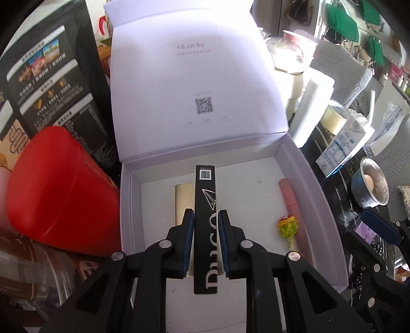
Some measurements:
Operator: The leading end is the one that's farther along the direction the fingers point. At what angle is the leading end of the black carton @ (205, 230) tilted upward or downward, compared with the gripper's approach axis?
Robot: 44° up
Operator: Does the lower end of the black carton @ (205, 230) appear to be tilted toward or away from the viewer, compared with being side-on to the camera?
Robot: Toward
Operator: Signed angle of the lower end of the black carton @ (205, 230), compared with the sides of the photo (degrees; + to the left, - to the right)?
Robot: -1
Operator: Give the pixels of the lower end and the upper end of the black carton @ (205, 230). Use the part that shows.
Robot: (206, 294) and (204, 165)
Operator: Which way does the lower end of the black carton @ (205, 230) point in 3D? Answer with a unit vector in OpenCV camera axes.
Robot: x=0.02, y=0.84, z=-0.54
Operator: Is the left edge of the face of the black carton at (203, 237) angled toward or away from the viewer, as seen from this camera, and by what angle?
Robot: 4° toward
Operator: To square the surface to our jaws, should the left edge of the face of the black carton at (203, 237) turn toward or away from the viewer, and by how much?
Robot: Turn it 3° away from the viewer
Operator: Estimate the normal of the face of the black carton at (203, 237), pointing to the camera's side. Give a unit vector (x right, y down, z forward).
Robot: x=0.08, y=-0.54, z=-0.84
